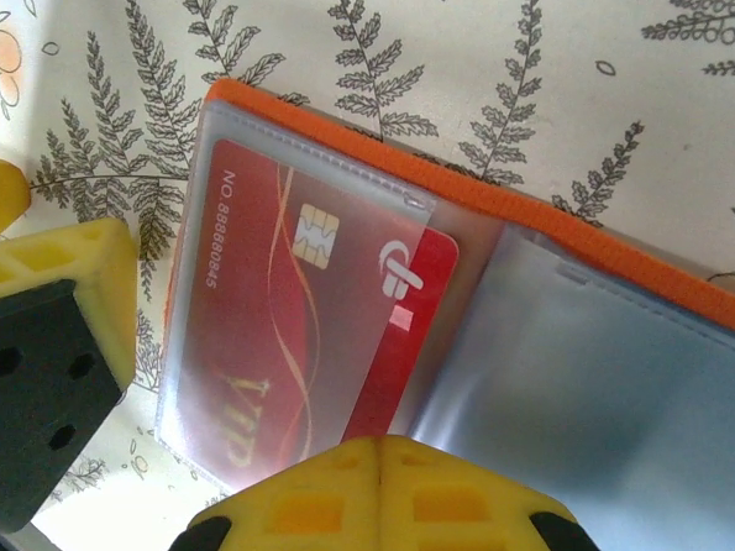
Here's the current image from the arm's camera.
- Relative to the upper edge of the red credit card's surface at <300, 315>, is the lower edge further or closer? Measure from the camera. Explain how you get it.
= Normal (right, down, forward): (-0.44, 0.26, -0.86)
Result: further
